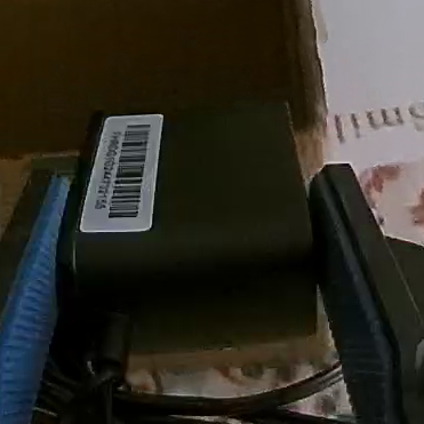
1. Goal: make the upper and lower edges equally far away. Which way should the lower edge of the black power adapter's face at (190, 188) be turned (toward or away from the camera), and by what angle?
Turn it 47 degrees away from the camera
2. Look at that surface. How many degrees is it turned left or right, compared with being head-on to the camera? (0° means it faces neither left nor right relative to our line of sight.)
3 degrees left
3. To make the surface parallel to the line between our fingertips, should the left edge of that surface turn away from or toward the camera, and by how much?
Turn it 3 degrees toward the camera
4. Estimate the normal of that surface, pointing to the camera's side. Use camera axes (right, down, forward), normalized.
[-0.02, -0.71, -0.70]
